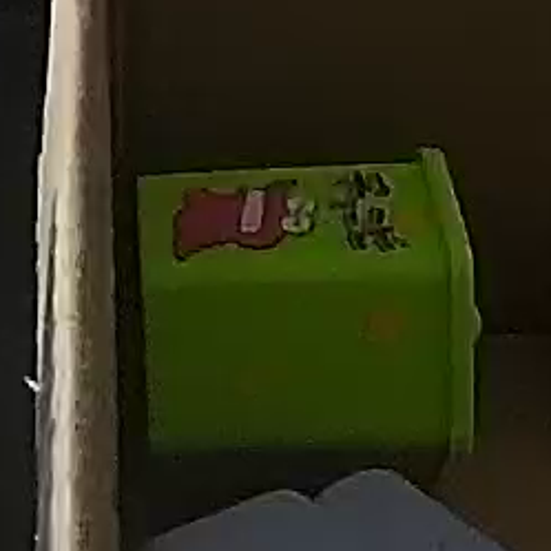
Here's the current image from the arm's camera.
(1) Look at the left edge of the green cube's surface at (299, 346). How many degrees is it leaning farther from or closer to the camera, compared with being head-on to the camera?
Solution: closer to the camera by 3 degrees
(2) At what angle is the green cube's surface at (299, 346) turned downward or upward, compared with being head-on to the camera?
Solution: downward by 14 degrees
